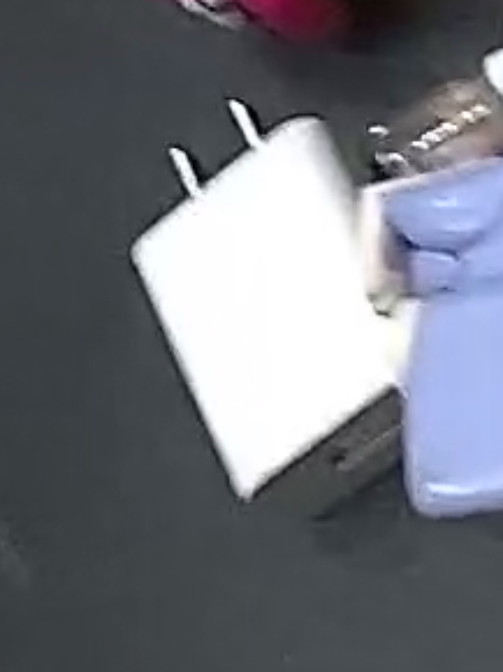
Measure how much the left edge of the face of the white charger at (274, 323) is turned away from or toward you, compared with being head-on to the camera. 35 degrees away
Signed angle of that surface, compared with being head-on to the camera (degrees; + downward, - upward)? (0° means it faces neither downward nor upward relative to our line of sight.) -18
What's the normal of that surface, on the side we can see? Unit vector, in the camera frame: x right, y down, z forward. x=-0.56, y=-0.24, z=-0.79
